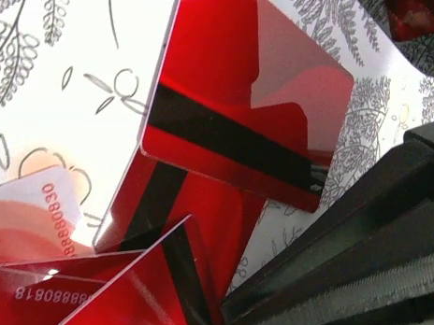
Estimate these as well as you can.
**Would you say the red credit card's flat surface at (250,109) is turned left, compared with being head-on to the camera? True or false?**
False

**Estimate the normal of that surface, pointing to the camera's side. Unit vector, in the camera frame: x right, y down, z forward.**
[0.70, 0.10, -0.71]

